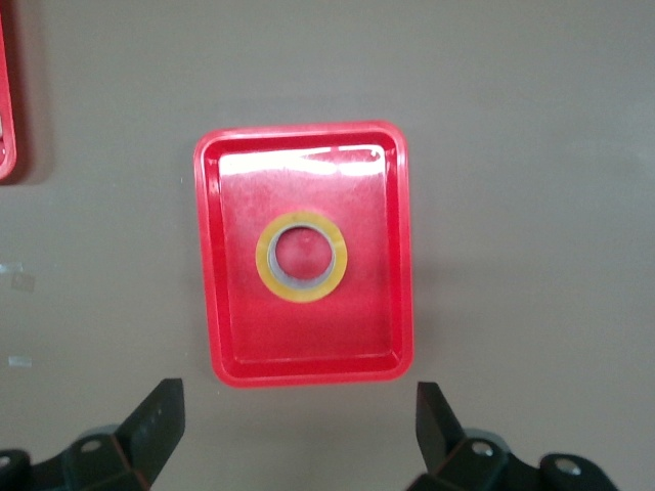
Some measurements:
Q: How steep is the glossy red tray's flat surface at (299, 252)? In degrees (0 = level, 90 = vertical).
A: 0 degrees.
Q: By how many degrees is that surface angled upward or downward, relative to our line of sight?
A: Down by 7 degrees.
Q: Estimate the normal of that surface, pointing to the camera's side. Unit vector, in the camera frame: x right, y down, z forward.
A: (-0.01, 0.11, -0.99)
